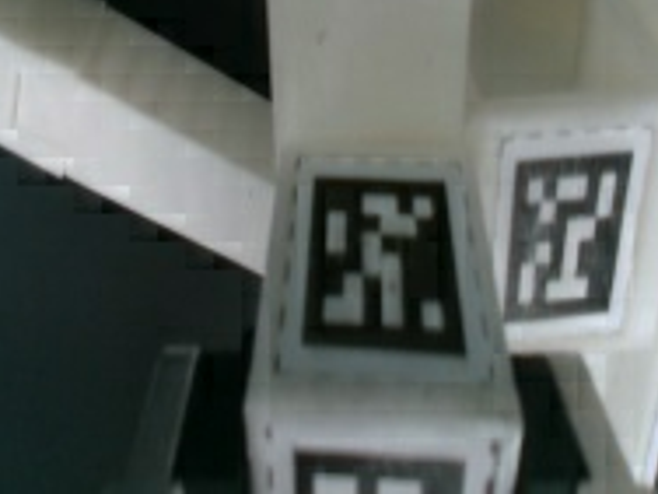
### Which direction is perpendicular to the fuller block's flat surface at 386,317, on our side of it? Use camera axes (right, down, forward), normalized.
x=0.02, y=-0.76, z=-0.65

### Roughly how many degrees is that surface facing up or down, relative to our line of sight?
46° up

